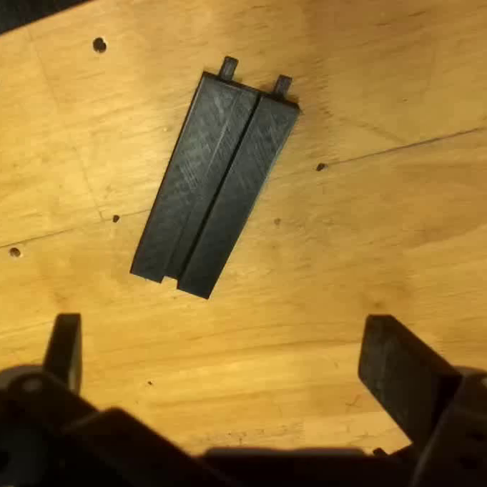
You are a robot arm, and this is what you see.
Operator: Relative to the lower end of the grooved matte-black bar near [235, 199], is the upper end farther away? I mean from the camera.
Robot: no
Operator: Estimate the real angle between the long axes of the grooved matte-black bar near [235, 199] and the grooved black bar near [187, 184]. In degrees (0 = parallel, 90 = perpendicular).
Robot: 2 degrees
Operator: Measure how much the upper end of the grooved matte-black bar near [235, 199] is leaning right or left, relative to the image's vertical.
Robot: right by 24 degrees
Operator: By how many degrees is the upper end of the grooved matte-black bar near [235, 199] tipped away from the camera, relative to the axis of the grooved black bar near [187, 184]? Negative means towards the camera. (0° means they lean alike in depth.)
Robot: -1
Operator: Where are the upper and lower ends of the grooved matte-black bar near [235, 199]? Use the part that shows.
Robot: [282, 96] and [191, 294]
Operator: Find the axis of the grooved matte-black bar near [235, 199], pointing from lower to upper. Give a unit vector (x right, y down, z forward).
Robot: (0.39, -0.82, -0.43)
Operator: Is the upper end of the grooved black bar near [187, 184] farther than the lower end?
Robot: no
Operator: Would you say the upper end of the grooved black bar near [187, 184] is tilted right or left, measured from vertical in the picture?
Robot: right
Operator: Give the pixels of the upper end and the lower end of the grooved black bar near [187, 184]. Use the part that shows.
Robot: [231, 80] and [147, 279]
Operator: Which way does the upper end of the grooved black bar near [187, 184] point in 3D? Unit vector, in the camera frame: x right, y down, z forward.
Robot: (0.41, -0.81, -0.41)
